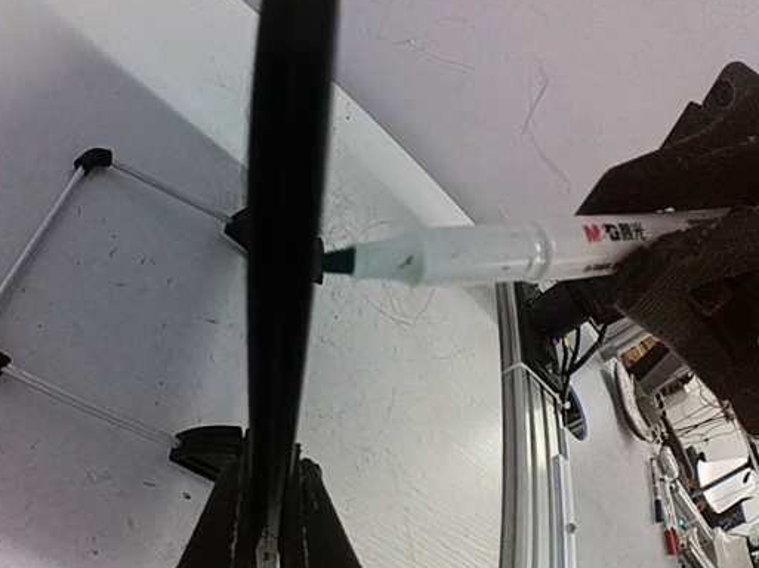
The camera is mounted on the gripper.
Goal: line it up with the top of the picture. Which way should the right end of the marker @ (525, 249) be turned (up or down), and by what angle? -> Turn it 8° down.
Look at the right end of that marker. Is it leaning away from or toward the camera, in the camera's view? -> Away.
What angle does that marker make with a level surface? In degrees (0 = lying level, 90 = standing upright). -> 33°.
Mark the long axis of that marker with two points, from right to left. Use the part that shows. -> (728, 218) and (323, 273)
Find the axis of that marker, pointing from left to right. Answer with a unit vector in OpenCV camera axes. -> [0.93, -0.11, 0.34]
